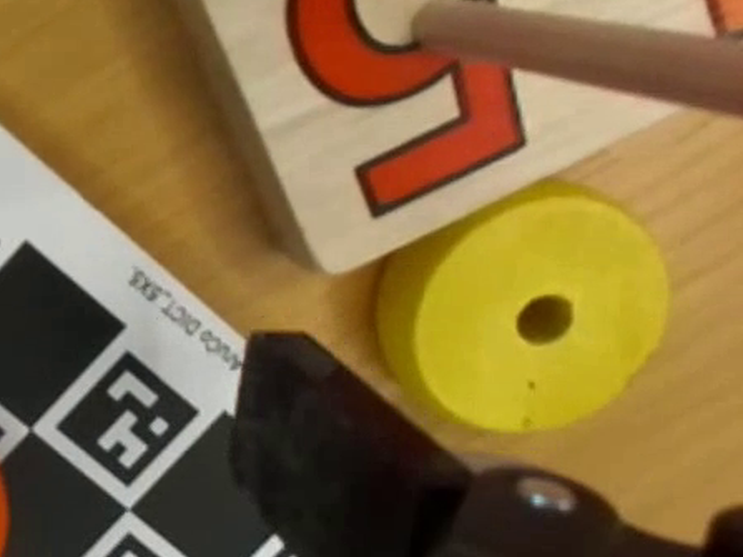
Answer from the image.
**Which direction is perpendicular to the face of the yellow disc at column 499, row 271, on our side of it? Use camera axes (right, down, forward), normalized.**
[0.47, 0.32, -0.82]

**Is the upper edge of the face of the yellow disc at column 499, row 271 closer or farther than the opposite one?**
Closer

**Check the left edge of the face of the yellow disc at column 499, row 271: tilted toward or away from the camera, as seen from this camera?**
Toward

